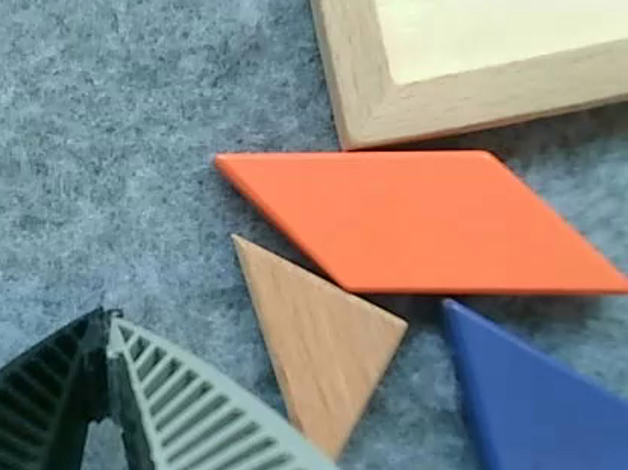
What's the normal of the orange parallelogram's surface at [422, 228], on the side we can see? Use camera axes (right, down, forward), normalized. x=0.13, y=-0.08, z=-0.99
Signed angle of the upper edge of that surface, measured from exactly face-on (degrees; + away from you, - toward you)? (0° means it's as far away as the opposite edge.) 5
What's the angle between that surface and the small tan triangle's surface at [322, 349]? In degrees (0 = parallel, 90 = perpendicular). 1 degree.
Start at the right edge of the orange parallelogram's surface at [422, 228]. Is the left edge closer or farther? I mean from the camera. Closer.
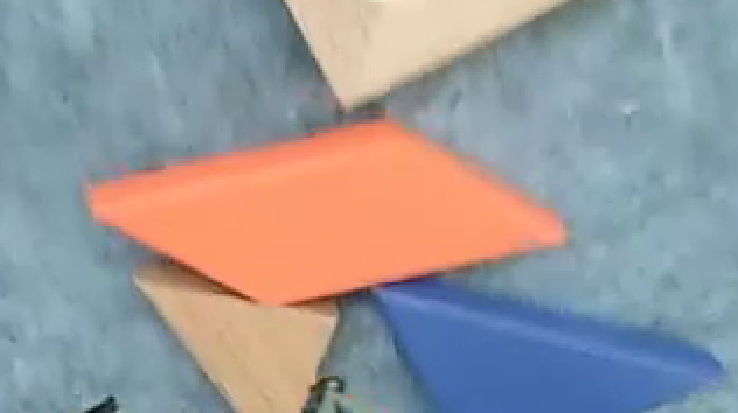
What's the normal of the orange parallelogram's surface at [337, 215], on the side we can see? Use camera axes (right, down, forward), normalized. x=0.19, y=0.46, z=-0.87
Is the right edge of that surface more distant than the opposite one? Yes.
